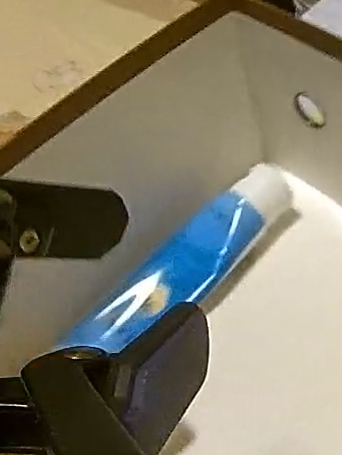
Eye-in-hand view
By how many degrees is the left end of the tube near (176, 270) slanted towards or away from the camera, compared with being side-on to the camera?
3 degrees away
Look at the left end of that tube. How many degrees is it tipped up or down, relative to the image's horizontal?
40 degrees down
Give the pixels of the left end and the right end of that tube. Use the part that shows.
(69, 360) and (285, 179)
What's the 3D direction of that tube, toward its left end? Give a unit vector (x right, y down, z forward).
x=-0.77, y=0.64, z=0.02
